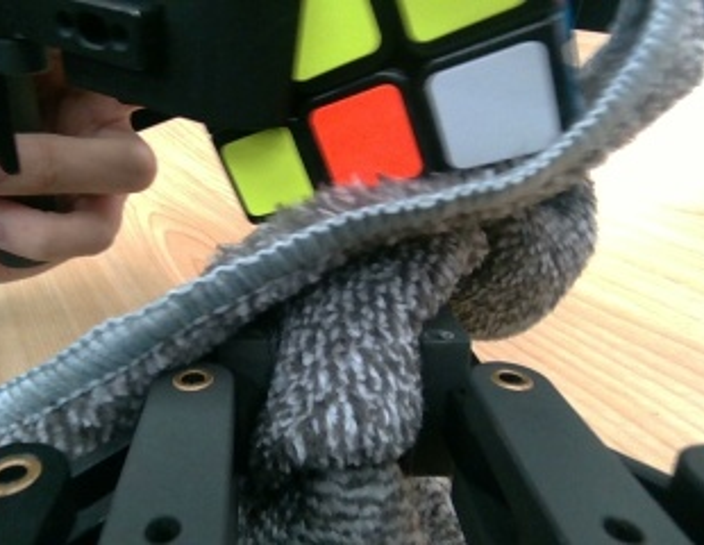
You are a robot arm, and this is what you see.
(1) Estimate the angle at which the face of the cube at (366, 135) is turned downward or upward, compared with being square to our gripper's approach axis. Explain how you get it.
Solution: Normal (right, down, forward): x=-0.21, y=0.61, z=-0.77
Fingers: x=-0.14, y=-0.31, z=0.94
Result: 22° downward.
